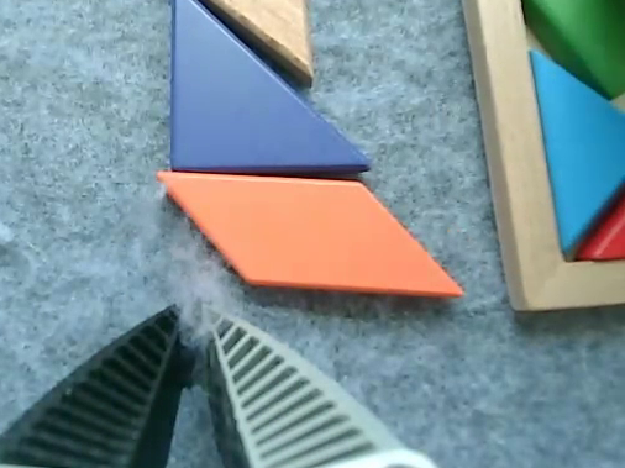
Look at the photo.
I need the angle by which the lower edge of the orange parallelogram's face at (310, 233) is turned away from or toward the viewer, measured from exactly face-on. 7° toward
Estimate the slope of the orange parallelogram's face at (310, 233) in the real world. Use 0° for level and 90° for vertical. 1°
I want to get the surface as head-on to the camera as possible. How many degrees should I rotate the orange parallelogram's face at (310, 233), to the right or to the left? turn it 5° left
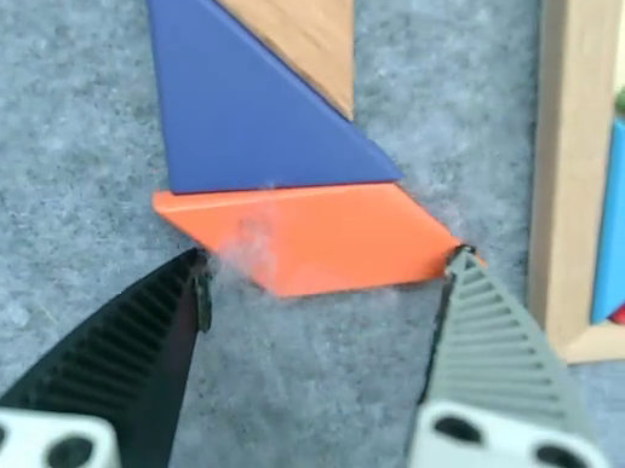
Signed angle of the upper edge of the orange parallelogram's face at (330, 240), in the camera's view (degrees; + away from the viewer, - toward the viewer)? -34
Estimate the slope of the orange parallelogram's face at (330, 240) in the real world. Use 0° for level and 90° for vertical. 5°
